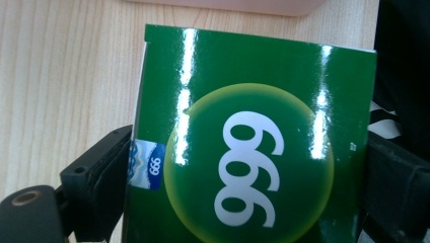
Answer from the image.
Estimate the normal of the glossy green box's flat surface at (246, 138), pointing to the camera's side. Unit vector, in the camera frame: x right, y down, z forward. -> x=-0.02, y=0.02, z=-1.00
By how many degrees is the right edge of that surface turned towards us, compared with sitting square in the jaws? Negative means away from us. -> 1
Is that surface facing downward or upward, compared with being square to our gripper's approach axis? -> Upward
